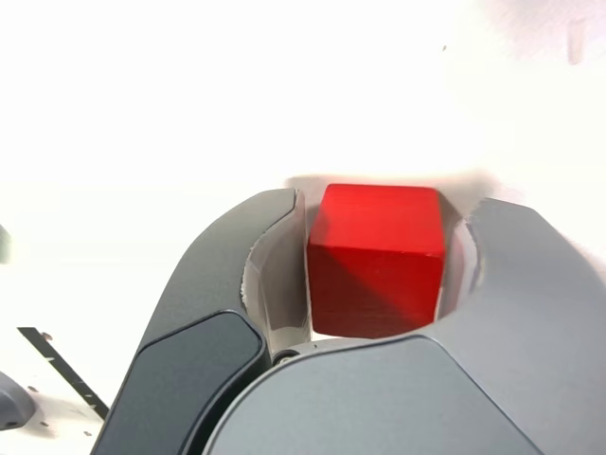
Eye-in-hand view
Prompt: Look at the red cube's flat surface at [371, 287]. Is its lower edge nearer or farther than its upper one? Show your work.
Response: Normal (right, down, forward): [-0.22, 0.49, -0.84]
Result: farther

